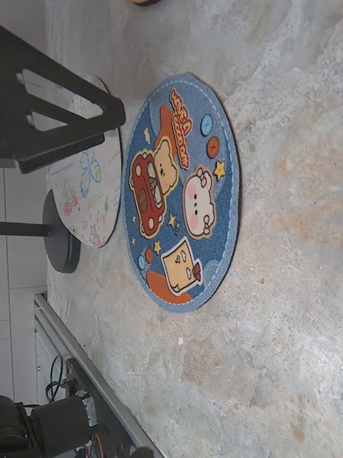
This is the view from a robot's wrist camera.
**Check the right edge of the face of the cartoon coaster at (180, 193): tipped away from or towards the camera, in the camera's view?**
Towards

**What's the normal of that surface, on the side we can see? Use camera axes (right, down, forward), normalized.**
[-0.87, -0.02, -0.49]

